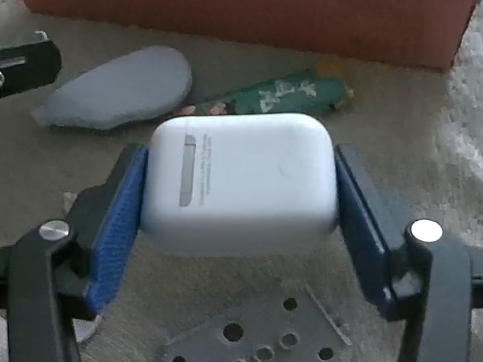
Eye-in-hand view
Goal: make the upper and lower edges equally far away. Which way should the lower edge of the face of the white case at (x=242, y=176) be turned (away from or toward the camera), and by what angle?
Turn it 23° away from the camera.

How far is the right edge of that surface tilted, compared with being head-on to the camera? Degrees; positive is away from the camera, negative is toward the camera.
-3

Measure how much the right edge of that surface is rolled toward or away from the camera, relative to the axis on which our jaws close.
4° toward the camera.

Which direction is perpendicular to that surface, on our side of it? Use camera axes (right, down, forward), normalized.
x=-0.04, y=-0.37, z=-0.93

